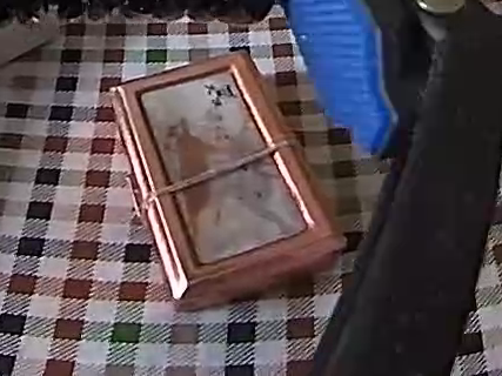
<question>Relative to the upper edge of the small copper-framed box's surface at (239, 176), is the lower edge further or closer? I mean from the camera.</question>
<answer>closer</answer>
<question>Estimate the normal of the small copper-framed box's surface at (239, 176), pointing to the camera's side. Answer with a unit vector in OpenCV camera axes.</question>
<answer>x=0.05, y=-0.48, z=-0.87</answer>
